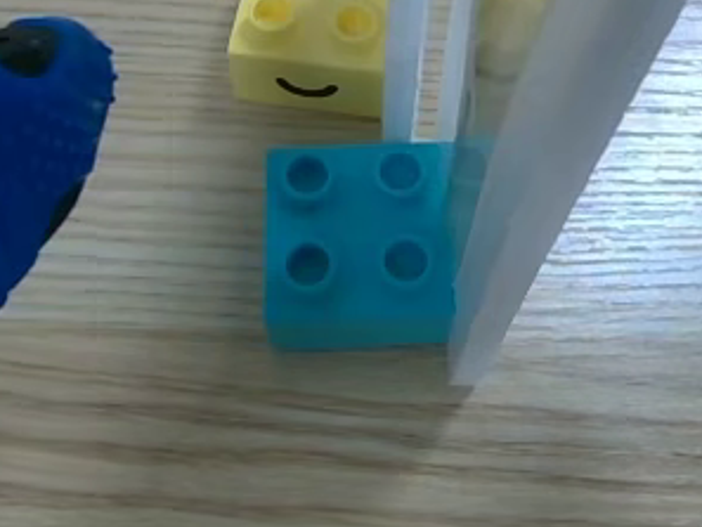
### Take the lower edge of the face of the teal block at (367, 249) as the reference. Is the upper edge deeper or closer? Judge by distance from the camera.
Deeper.

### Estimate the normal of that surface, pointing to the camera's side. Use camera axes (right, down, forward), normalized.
(-0.02, -0.30, -0.95)

